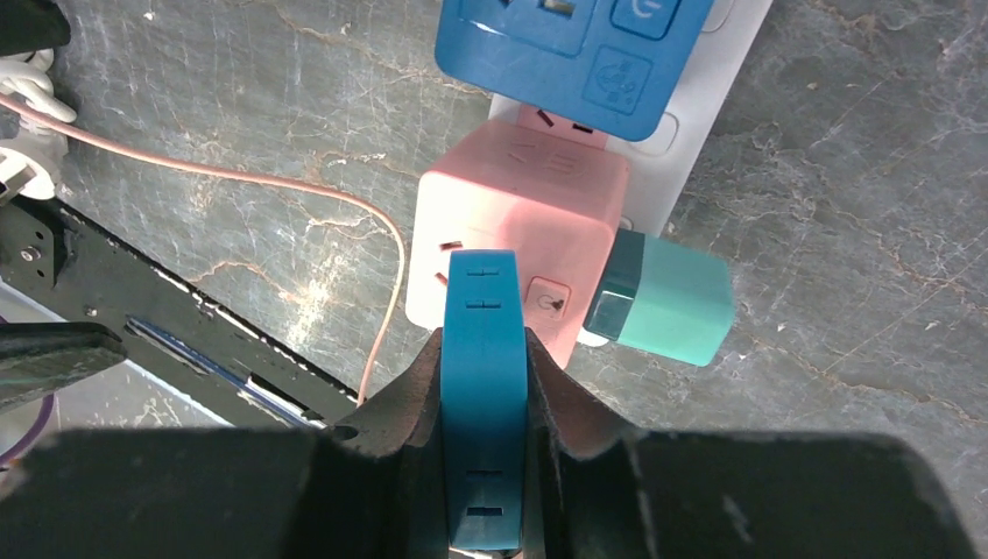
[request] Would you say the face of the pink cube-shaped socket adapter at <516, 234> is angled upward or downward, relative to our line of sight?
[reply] Down
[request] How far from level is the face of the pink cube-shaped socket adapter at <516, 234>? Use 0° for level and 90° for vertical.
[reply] 3 deg
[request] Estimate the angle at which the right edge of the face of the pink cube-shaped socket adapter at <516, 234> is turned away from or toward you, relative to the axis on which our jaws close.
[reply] Toward by 17 deg
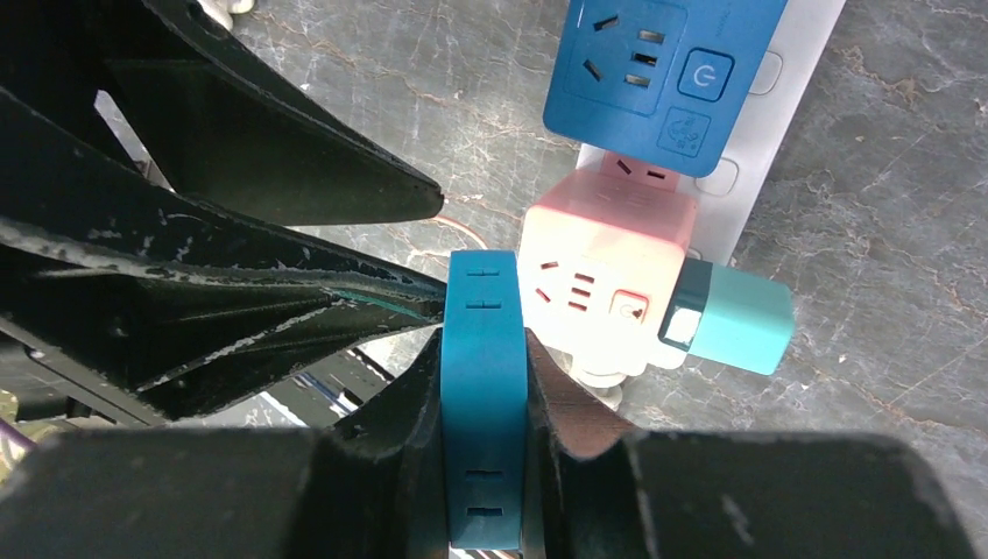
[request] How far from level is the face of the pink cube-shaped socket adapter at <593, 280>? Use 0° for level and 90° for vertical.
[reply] 1 deg
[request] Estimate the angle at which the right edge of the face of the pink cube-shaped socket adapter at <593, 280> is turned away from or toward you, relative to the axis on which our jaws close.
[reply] Toward by 24 deg
